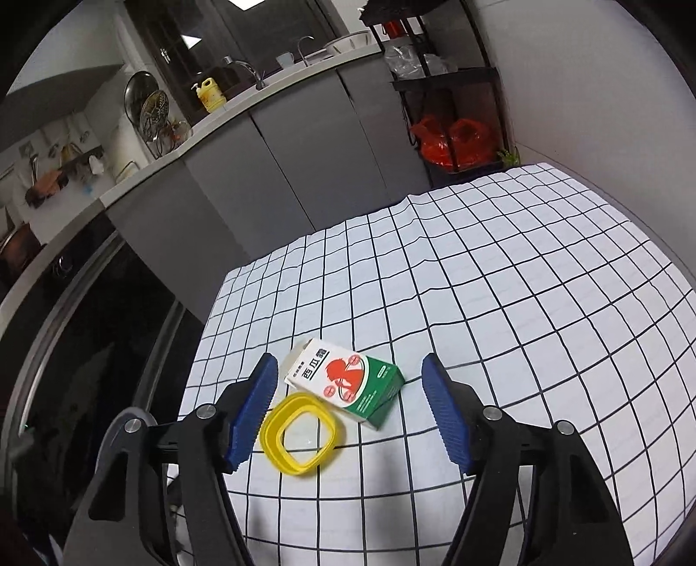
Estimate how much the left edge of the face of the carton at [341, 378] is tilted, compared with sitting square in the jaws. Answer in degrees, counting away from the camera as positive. 23
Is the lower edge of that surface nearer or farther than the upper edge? Nearer.
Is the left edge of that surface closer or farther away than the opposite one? Farther away.
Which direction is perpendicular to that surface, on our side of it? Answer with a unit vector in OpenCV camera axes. (-0.39, -0.71, -0.59)
